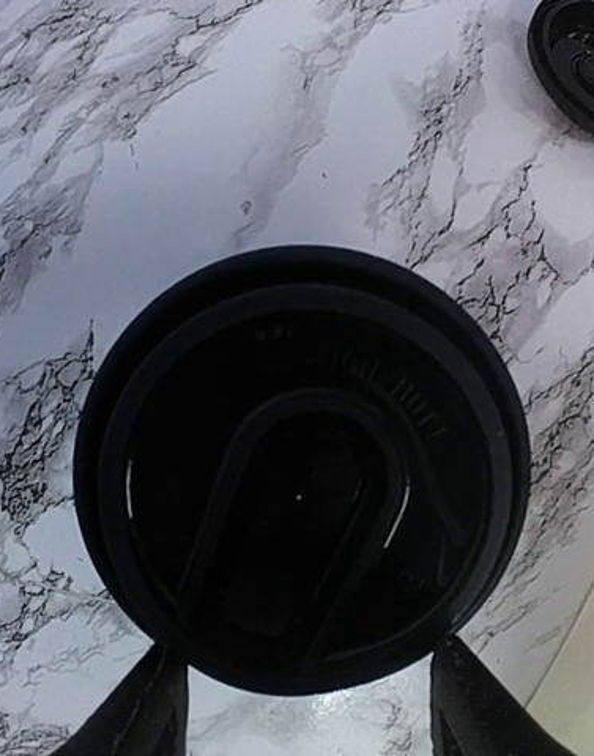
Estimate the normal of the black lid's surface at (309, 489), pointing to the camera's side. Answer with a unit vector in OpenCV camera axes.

x=0.02, y=0.05, z=-1.00

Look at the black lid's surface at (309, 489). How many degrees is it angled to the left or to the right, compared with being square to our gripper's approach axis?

Right by 2°.

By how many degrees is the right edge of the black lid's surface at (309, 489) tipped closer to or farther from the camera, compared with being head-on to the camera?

Farther by 2°.

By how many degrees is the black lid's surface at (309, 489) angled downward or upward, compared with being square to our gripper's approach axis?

Up by 20°.

